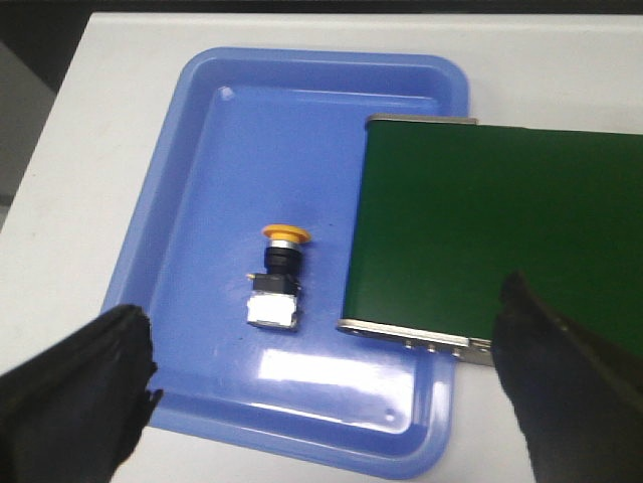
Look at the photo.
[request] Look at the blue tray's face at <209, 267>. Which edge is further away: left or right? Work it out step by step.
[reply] Normal (right, down, forward): (-0.16, -0.36, -0.92)
Result: Left
